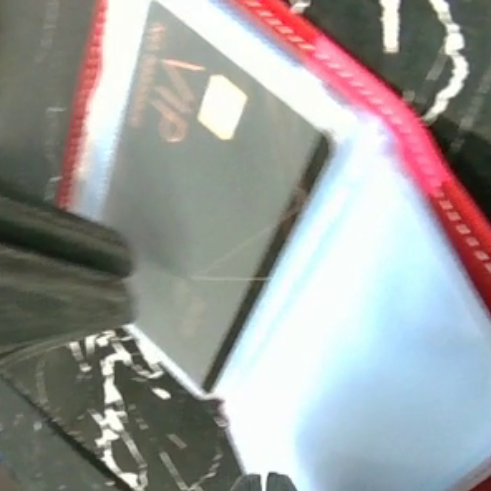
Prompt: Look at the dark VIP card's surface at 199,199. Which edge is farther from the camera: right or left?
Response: left

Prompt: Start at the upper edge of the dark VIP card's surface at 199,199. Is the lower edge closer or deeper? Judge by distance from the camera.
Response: deeper

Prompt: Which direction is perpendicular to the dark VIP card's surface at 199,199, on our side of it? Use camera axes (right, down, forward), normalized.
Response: (-0.63, 0.29, -0.72)

